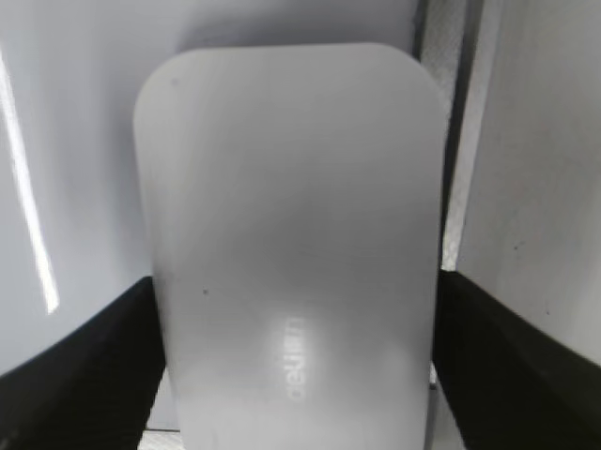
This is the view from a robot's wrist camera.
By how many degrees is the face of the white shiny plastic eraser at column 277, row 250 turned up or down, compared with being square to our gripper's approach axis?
8° up.
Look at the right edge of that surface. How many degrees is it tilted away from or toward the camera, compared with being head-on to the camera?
5° toward the camera.
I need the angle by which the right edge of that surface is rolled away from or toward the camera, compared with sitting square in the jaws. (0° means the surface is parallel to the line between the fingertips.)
3° toward the camera.
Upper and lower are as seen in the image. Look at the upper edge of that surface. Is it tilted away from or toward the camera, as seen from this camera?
Toward the camera.
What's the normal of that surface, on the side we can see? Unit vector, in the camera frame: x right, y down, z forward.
(-0.03, 0.33, -0.94)
